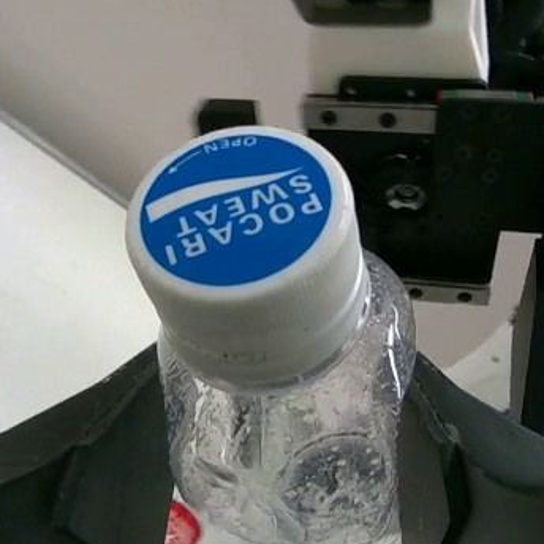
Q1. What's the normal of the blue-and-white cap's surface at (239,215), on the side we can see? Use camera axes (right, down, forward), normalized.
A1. [-0.15, -0.55, -0.82]

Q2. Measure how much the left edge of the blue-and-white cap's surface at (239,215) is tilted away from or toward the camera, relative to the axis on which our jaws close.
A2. 5 degrees away.

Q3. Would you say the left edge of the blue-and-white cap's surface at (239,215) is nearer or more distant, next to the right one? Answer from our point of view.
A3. More distant.

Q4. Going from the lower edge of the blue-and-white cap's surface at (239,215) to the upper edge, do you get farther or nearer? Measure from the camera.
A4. Farther.

